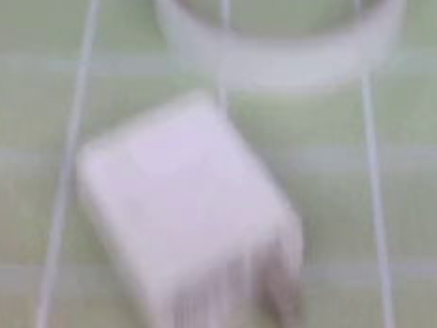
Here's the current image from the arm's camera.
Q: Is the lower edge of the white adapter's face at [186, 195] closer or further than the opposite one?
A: Closer.
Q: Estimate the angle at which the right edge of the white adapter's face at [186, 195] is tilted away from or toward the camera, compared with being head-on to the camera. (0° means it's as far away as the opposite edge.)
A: 2 degrees toward.
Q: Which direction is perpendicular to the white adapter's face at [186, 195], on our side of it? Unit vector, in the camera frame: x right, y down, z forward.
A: [-0.01, -0.59, -0.81]
